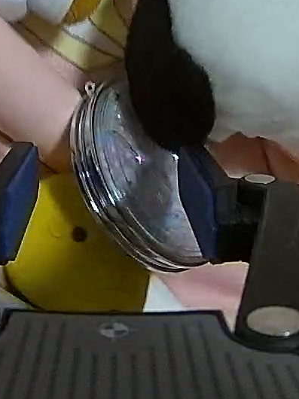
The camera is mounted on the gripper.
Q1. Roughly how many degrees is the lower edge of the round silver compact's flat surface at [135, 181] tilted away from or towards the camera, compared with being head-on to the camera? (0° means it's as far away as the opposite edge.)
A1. Towards by 4°.

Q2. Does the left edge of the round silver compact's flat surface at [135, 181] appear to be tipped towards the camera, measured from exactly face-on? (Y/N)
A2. Y

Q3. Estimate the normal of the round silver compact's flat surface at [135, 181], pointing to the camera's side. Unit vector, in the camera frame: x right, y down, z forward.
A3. [0.48, -0.04, -0.88]

